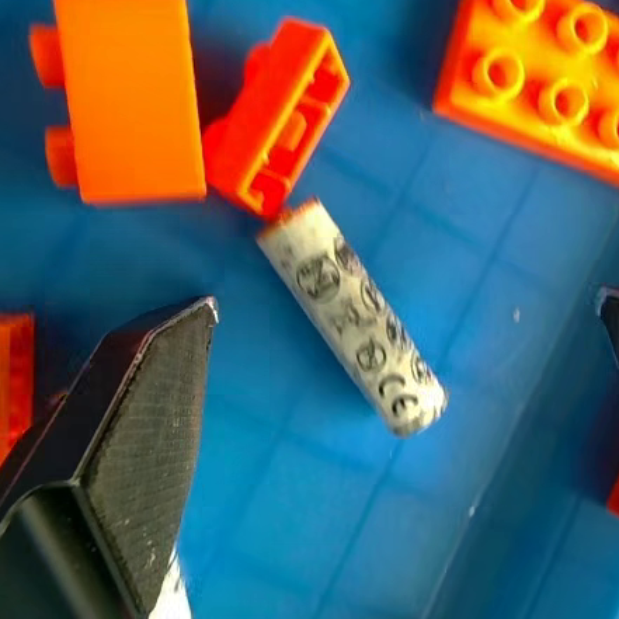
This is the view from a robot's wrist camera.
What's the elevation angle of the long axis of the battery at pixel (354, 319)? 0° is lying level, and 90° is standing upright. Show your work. Ends: upper (286, 213); lower (424, 428)
Axis, lower to upper (right, down, forward): x=-0.54, y=-0.81, z=-0.23
Up: x=0.25, y=0.11, z=-0.96
Result: 0 deg
